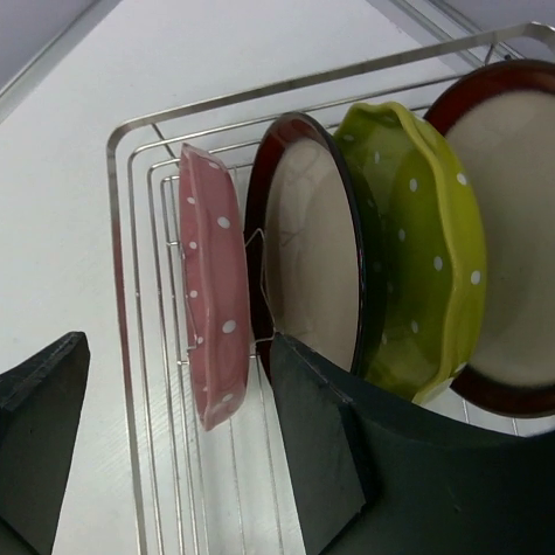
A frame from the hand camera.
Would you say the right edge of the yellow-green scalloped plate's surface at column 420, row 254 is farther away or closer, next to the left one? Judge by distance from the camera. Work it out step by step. Normal (right, down, forward): (-0.98, 0.06, -0.17)
Result: closer
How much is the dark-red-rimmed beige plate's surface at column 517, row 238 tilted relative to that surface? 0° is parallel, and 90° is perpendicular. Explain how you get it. Normal (right, down, forward): (-0.95, 0.04, -0.30)
Other normal: (-0.98, 0.06, -0.17)
Result: 8°
